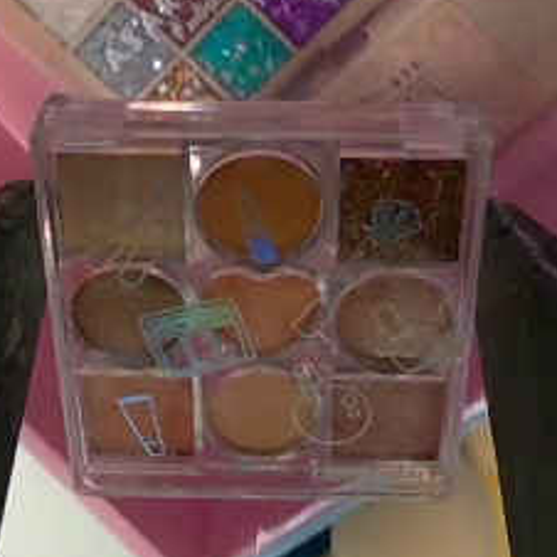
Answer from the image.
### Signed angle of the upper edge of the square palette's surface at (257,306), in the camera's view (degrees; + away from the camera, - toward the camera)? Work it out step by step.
Normal (right, down, forward): (-0.03, 0.51, -0.86)
Result: -32

